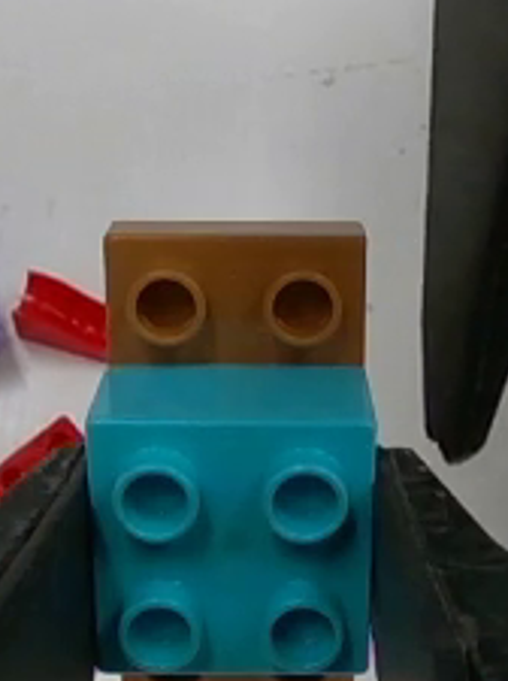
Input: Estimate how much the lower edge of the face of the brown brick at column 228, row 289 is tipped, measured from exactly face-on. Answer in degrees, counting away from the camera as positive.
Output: 8
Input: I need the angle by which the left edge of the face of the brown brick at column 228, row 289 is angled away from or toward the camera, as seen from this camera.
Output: 2 degrees away
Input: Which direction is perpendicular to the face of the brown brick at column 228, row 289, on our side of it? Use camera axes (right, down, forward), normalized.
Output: (-0.02, 0.18, -0.98)
